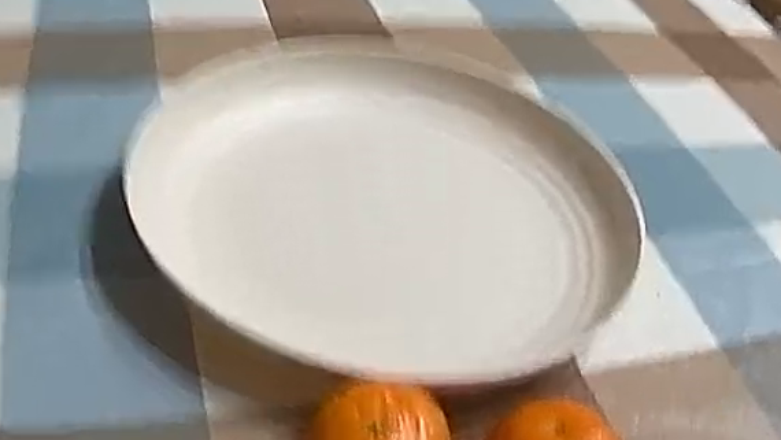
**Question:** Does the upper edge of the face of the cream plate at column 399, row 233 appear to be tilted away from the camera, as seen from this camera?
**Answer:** yes

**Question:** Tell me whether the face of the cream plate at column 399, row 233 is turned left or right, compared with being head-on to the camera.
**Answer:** right

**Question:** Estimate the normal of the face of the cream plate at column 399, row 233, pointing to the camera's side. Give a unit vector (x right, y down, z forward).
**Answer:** x=0.17, y=-0.74, z=-0.65

